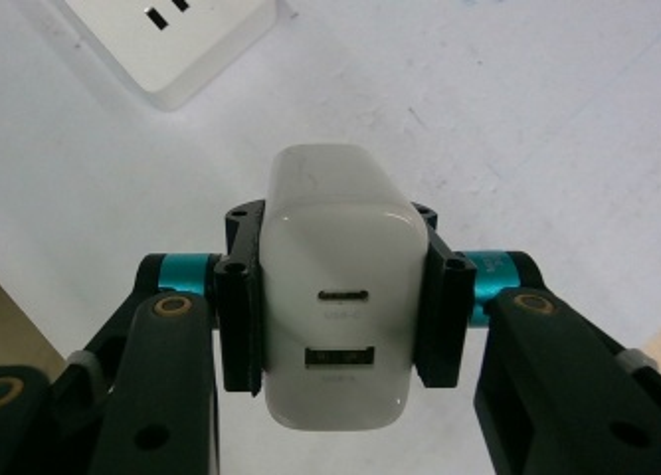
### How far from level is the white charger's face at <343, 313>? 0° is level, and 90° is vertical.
20 degrees

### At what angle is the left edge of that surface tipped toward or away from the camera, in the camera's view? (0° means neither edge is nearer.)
8 degrees toward

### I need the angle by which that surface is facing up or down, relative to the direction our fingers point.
1 degree down

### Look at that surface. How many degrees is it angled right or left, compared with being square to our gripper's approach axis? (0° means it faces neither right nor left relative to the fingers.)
0 degrees

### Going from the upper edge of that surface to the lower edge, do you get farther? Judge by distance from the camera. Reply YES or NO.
YES

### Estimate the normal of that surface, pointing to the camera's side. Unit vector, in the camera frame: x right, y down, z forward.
(0.10, 0.32, -0.94)

